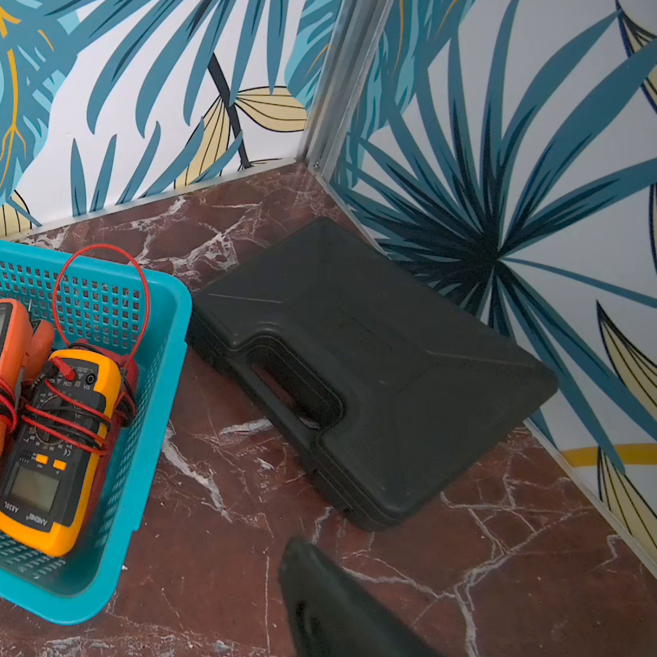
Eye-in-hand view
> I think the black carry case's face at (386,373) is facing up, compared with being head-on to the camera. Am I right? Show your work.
Normal (right, down, forward): [0.30, -0.55, -0.78]
Result: yep
